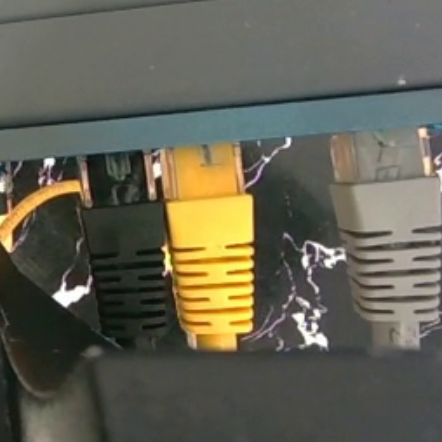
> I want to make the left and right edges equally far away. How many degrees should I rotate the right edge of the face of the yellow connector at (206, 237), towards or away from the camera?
Turn it towards the camera by 13°
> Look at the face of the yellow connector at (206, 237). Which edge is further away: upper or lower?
The lower edge
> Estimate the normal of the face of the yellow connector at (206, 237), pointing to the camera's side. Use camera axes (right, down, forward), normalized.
(0.24, 0.13, -0.96)
